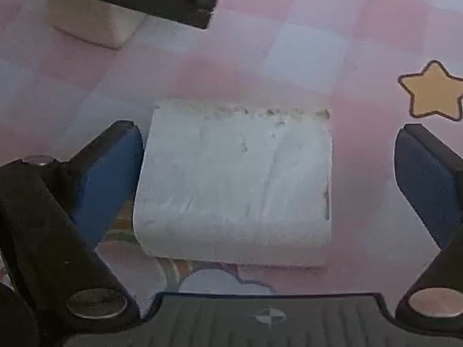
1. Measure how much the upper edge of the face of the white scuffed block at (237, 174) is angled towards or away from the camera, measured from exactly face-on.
28 deg away
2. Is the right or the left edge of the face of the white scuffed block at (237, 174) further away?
left
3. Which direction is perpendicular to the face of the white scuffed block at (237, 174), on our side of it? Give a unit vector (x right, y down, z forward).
(-0.14, -0.47, -0.87)
